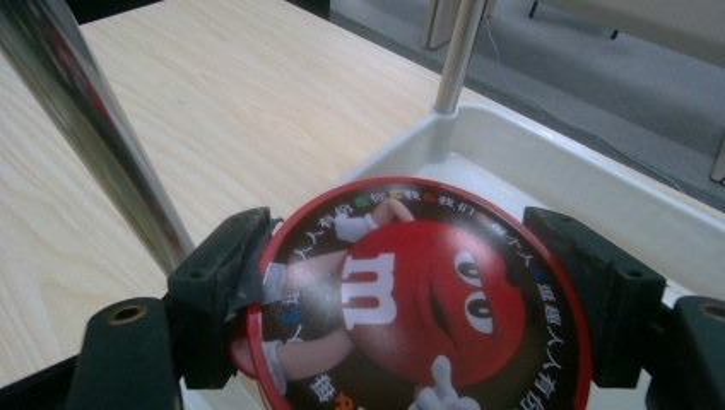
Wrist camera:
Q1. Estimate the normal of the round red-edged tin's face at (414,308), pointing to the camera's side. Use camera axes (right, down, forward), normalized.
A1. [0.08, -0.62, -0.78]

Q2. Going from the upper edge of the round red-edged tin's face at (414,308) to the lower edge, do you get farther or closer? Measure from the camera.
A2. closer

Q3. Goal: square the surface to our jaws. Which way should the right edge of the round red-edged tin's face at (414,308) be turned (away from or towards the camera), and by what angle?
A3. turn it towards the camera by 4 degrees

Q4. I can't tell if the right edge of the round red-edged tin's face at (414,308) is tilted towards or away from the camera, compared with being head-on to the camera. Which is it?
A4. away

